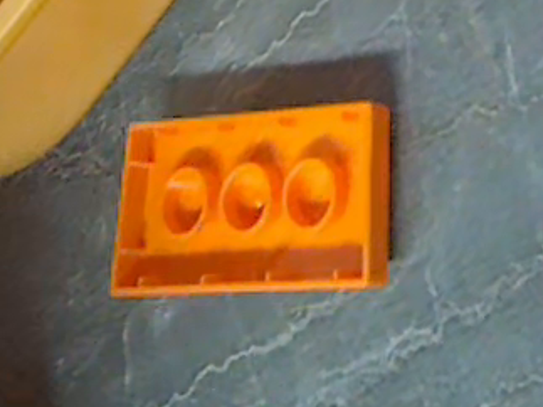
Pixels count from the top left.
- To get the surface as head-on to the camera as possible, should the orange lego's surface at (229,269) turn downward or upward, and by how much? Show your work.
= Normal (right, down, forward): x=-0.52, y=-0.04, z=-0.85
Result: Turn it 1° down
